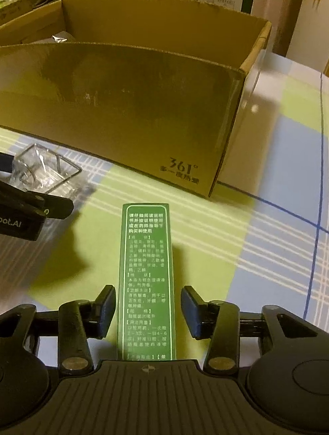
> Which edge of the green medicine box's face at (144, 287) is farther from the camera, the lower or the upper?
Upper
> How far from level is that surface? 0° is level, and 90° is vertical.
2°
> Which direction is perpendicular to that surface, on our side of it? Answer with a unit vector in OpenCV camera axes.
x=0.06, y=-0.52, z=-0.85
